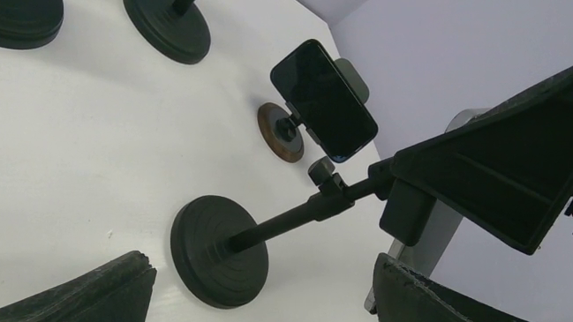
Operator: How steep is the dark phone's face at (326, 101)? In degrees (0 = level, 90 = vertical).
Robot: 58°
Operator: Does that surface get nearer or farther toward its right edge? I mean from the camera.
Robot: farther
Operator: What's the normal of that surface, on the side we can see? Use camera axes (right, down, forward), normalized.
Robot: (0.14, 0.15, -0.98)
